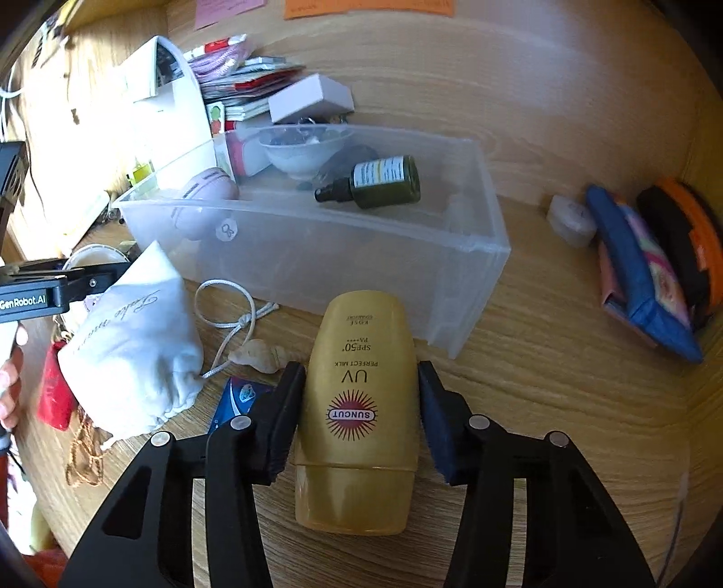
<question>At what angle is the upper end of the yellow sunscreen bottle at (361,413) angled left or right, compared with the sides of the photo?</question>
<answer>5 degrees right</answer>
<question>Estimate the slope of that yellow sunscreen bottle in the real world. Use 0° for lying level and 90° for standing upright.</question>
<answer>5 degrees</answer>
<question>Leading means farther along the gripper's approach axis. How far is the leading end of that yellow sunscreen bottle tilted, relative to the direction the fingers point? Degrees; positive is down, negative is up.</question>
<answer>-39</answer>
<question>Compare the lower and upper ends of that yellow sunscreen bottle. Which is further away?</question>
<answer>the upper end</answer>
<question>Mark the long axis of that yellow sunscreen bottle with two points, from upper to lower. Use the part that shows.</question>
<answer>(369,290) and (350,533)</answer>
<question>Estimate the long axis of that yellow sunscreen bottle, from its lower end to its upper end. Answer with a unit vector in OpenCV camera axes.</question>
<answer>(0.07, -0.79, 0.61)</answer>
